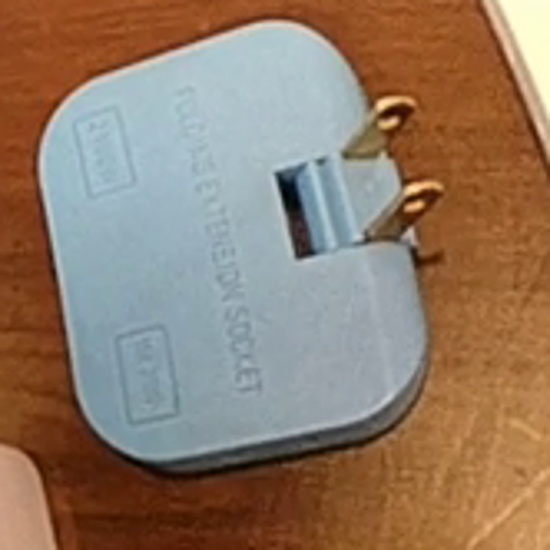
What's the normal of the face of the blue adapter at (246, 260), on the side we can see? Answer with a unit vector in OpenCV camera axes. x=-0.19, y=-0.27, z=-0.94
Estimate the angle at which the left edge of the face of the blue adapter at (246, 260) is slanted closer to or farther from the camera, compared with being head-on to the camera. 13° farther from the camera
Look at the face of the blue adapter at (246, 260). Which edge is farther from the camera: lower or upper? The upper edge
